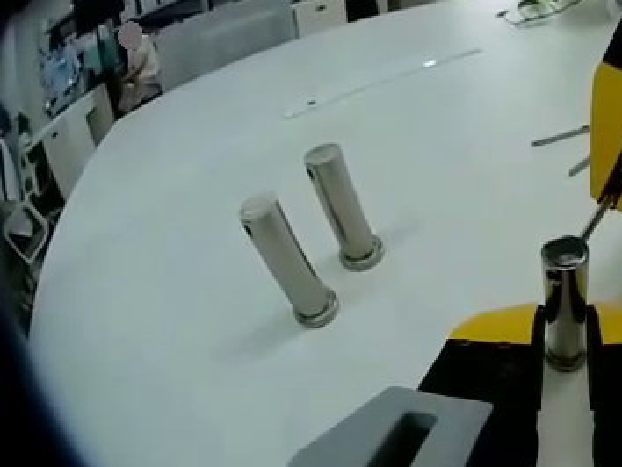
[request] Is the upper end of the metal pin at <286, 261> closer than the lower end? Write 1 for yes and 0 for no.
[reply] 1
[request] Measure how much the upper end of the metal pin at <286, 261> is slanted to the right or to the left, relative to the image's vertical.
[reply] 30 degrees left
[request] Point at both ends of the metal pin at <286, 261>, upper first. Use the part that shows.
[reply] <252, 197> and <327, 323>
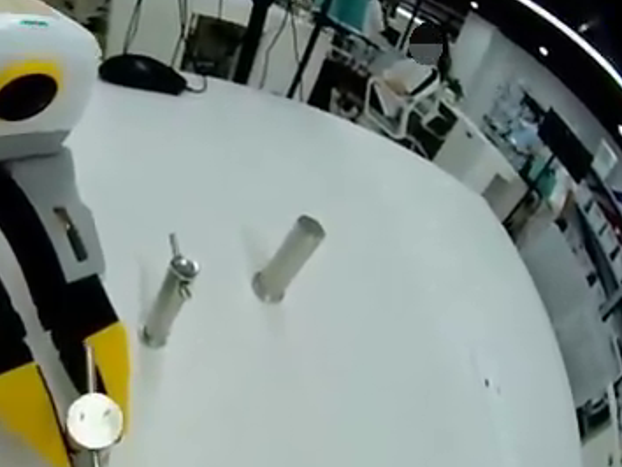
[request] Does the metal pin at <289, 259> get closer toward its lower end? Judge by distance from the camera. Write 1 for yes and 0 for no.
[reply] 0
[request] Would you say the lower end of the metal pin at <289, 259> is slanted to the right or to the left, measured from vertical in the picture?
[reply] left
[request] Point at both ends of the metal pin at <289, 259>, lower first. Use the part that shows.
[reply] <259, 298> and <316, 221>
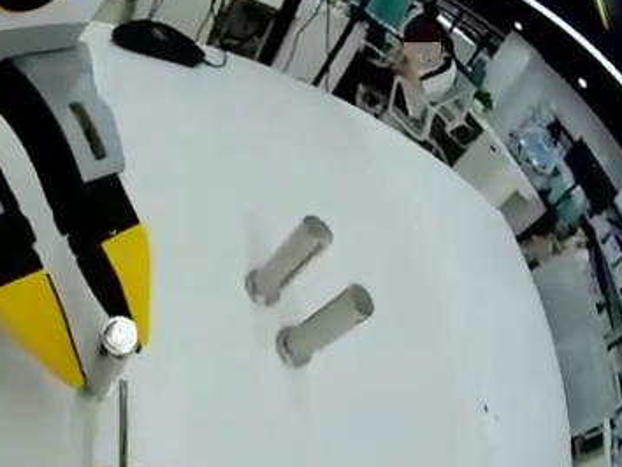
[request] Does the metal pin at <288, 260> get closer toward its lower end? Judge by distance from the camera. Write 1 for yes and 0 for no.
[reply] 0
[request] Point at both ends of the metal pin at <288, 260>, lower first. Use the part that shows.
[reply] <252, 297> and <323, 222>
